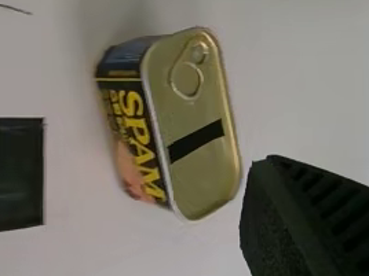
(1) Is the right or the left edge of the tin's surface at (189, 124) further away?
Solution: The right edge.
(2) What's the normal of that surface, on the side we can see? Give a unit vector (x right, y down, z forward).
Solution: (0.59, 0.12, -0.80)
